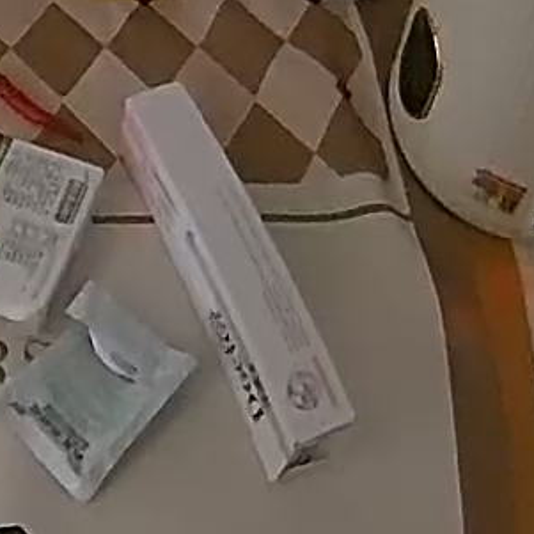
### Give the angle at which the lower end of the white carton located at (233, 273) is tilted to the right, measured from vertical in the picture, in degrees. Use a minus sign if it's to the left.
25

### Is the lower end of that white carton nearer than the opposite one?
yes

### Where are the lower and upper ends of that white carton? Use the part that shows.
(312, 460) and (141, 91)

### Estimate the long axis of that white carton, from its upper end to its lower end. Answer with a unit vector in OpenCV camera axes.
[0.43, 0.81, -0.40]

